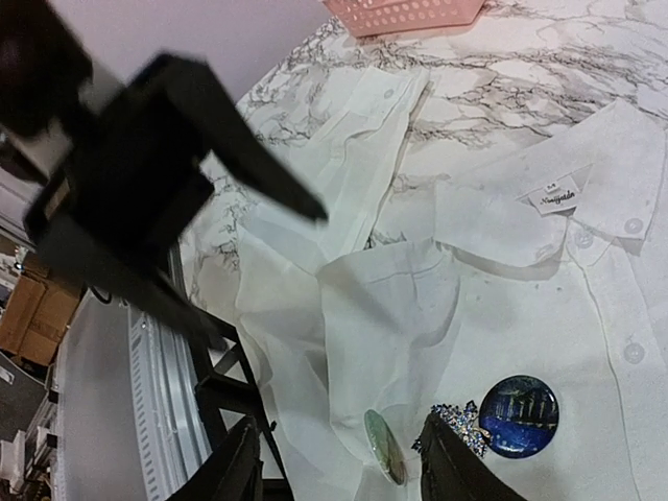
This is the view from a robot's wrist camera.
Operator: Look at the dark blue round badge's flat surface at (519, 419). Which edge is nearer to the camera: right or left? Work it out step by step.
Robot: Normal (right, down, forward): x=-0.61, y=-0.42, z=-0.67
Result: Right.
